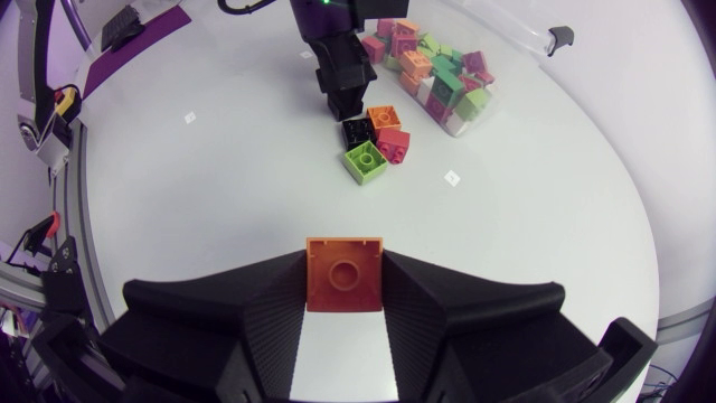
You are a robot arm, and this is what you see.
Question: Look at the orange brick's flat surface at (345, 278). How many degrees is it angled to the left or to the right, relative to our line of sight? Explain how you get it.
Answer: Normal (right, down, forward): (-0.01, 0.03, -1.00)
Result: left by 4°

